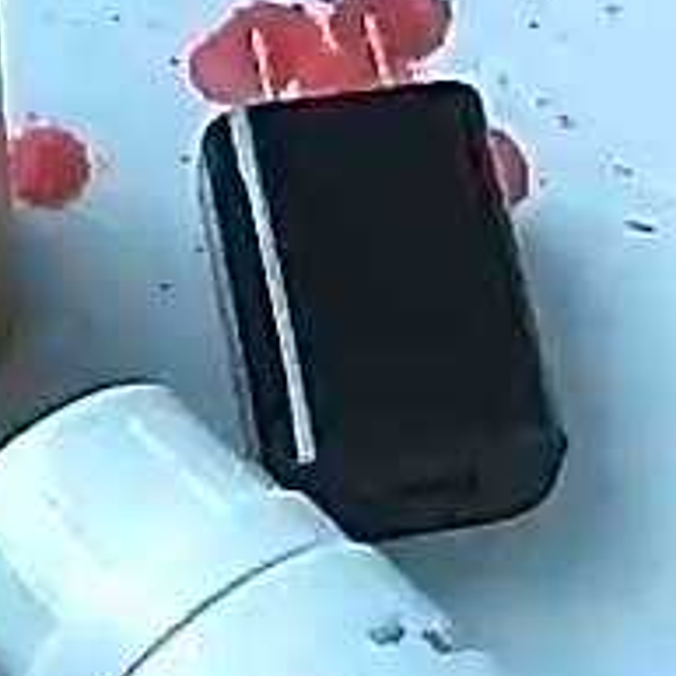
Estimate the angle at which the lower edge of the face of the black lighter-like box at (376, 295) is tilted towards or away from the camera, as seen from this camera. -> Towards by 27°
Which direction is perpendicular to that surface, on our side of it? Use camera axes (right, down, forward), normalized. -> x=0.09, y=-0.43, z=-0.90
